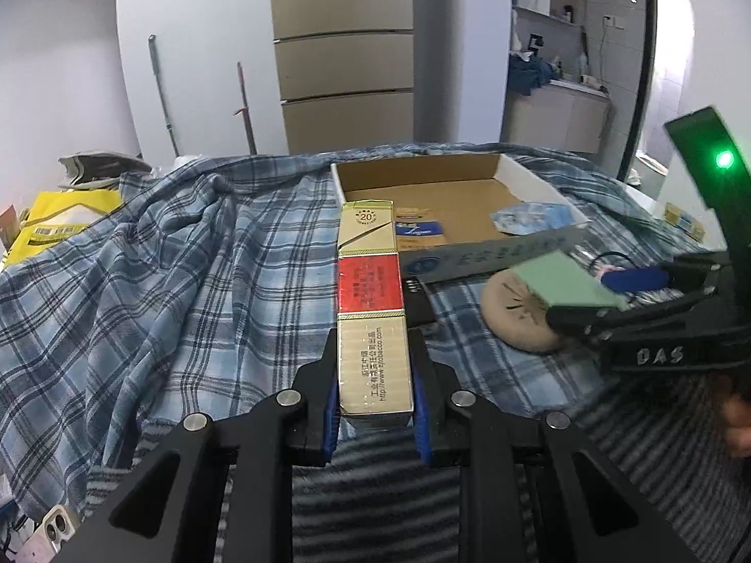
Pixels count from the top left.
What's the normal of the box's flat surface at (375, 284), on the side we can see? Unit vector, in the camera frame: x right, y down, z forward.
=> x=-0.01, y=-0.53, z=-0.85
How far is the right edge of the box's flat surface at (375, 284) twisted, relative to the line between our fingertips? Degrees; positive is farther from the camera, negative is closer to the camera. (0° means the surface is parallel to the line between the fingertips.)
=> -1
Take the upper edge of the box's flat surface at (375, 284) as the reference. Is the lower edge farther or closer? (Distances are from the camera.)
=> closer
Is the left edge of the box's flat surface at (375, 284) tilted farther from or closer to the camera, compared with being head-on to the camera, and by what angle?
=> 1° farther
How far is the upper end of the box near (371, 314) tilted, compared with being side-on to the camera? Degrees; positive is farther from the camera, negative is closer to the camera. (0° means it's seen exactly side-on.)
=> 31
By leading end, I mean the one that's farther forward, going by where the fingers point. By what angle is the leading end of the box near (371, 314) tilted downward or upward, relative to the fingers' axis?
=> 38° up
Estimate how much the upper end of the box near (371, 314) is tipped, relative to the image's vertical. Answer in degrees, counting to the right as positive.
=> -1
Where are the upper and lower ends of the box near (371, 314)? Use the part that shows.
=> (369, 200) and (374, 427)
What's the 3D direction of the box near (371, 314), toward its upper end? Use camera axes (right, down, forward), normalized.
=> x=-0.03, y=-0.84, z=0.54
